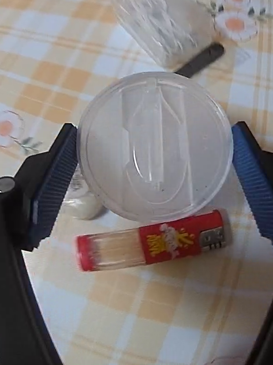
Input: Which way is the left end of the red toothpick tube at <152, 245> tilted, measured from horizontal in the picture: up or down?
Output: down
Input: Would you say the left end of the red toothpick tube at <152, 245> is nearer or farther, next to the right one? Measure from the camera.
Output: farther
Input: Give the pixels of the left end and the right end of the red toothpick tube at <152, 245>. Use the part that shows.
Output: <76, 254> and <226, 228>
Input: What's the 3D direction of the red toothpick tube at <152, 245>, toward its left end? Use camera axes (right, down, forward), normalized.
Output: [-0.96, 0.21, 0.19]
